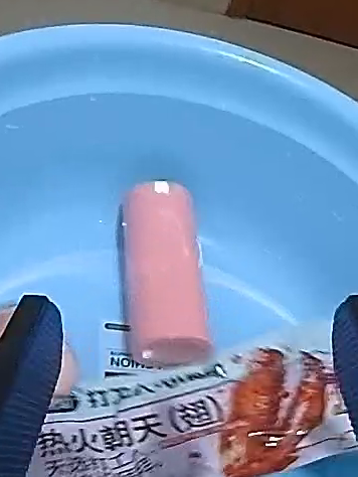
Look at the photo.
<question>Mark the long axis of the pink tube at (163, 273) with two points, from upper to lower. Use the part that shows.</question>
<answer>(157, 181) and (171, 365)</answer>
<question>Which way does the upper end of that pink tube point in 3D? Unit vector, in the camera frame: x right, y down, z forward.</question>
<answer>x=-0.08, y=-0.80, z=0.60</answer>
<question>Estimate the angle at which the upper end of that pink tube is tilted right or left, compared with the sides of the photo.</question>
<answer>Left by 4 degrees.</answer>
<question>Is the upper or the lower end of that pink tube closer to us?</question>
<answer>The lower end.</answer>
